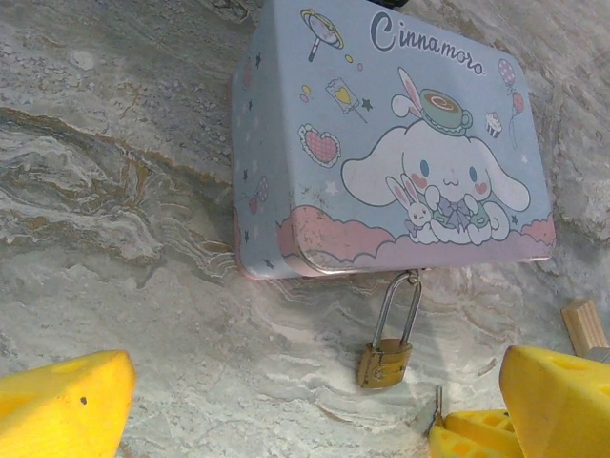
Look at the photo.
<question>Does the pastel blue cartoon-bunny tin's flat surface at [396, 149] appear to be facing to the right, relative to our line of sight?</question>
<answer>Yes.</answer>
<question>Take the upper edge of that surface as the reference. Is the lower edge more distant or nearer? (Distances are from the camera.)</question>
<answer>Nearer.</answer>
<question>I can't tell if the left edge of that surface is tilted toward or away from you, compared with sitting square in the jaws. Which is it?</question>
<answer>Toward me.</answer>
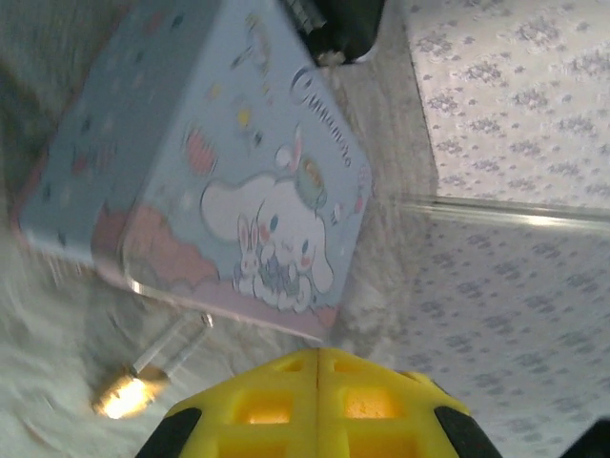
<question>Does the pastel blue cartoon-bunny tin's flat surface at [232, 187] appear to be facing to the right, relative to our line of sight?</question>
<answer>Yes.</answer>
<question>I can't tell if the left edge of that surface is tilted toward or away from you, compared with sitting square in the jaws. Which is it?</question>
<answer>Toward me.</answer>
